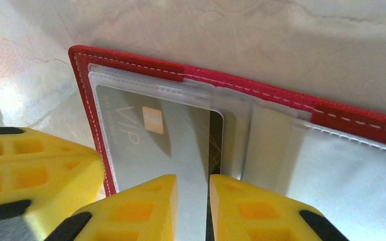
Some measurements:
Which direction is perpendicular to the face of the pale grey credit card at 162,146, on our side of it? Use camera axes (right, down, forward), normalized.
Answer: [-0.47, 0.47, -0.75]
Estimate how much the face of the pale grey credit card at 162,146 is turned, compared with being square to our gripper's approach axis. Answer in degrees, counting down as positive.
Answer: 0
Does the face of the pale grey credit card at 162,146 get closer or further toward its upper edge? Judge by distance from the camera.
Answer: closer
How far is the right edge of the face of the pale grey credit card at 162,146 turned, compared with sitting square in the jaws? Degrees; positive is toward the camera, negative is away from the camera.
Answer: 28
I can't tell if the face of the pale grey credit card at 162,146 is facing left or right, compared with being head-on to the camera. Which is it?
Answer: left
